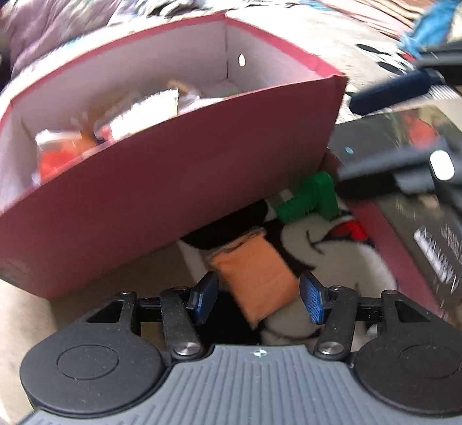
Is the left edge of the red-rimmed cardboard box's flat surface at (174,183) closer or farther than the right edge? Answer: Closer
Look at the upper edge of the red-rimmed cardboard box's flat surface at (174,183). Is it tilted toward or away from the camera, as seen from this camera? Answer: Toward
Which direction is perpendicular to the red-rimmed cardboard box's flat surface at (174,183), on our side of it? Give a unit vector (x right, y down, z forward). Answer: [0.46, 0.75, -0.48]
